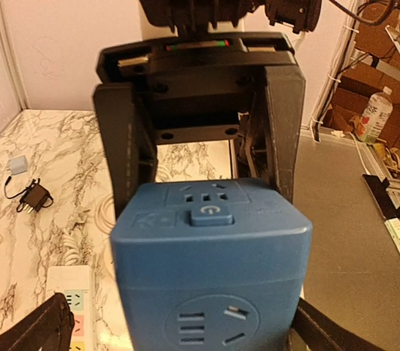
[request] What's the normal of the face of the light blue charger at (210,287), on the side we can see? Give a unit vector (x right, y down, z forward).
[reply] (0.05, 0.23, -0.97)
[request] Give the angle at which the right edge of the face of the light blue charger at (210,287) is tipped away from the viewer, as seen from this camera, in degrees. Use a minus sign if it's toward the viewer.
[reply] 6
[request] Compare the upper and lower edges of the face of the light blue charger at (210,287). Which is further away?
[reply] Lower.
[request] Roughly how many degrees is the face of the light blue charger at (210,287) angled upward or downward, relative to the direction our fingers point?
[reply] Up by 10 degrees.
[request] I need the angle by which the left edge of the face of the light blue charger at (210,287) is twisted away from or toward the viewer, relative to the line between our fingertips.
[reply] Away by 3 degrees.
